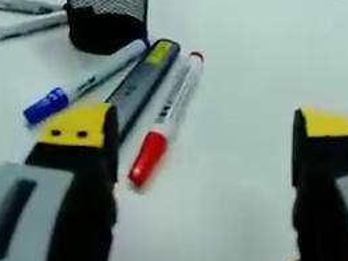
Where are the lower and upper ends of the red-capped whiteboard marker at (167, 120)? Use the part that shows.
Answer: (134, 185) and (199, 53)
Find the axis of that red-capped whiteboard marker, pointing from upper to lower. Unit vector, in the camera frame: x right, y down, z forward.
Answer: x=-0.31, y=0.71, z=-0.64
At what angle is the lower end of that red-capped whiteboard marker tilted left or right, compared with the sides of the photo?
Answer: Left by 26°.
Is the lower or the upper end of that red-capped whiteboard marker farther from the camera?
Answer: Upper.
